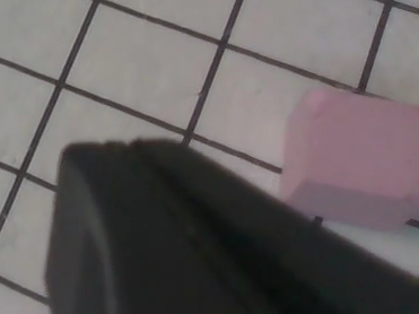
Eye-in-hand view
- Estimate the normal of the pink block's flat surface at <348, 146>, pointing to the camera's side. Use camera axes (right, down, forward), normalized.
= (0.08, -0.29, -0.95)
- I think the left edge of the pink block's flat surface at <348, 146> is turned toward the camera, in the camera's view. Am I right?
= Yes.
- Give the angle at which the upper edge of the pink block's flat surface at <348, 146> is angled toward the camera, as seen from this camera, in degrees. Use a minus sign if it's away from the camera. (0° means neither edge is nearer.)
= -18
